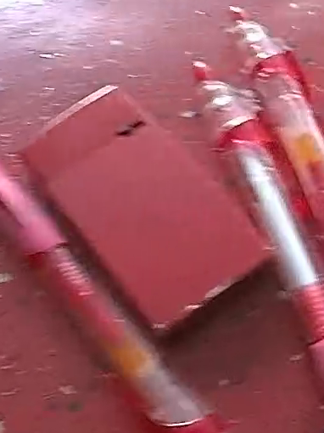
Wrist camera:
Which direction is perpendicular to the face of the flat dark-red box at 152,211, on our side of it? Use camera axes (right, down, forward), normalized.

(-0.07, -0.45, -0.89)

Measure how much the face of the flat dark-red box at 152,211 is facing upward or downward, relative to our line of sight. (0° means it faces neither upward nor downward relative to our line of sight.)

upward by 28 degrees

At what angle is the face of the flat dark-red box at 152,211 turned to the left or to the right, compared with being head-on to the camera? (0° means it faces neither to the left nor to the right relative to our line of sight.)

to the left by 6 degrees

